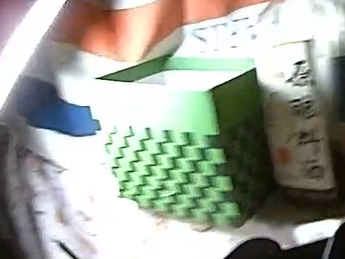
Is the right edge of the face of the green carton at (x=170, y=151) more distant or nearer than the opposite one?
Nearer.
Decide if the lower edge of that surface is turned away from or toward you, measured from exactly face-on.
Away from me.
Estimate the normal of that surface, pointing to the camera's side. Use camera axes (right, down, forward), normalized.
(-0.64, 0.35, -0.69)
